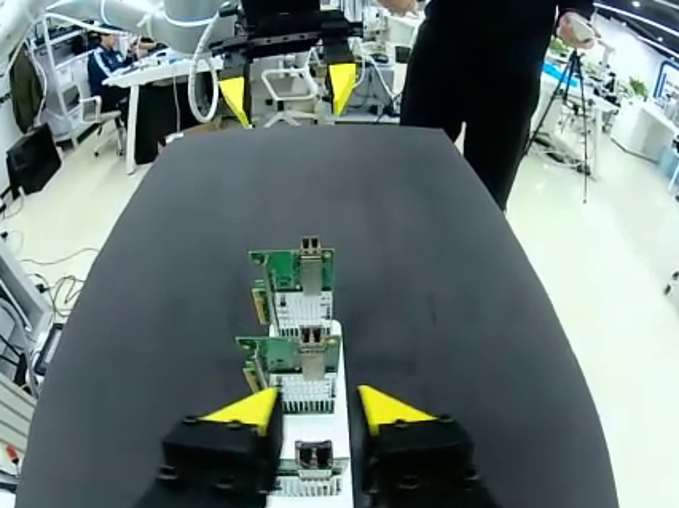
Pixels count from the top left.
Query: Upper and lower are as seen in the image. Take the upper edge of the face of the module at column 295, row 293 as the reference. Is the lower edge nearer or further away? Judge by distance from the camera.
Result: Further away
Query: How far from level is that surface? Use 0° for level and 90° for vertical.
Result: 82 degrees
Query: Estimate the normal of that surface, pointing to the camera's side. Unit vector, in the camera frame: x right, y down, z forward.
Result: x=-0.02, y=0.59, z=-0.81
